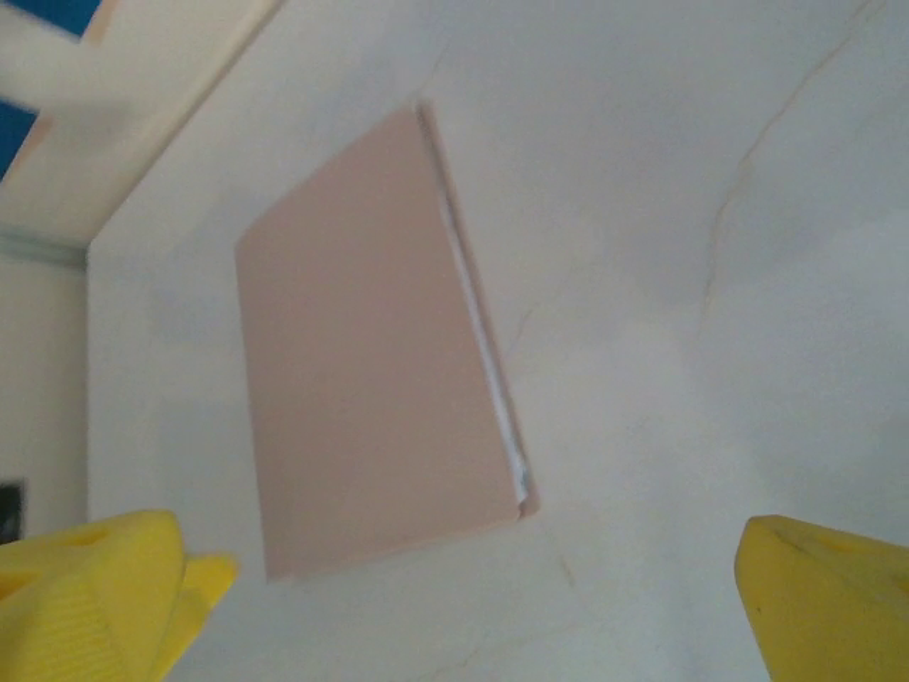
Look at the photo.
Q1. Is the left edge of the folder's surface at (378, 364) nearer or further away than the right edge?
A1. further away

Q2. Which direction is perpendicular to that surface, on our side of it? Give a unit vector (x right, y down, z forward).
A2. (-0.63, -0.12, -0.77)

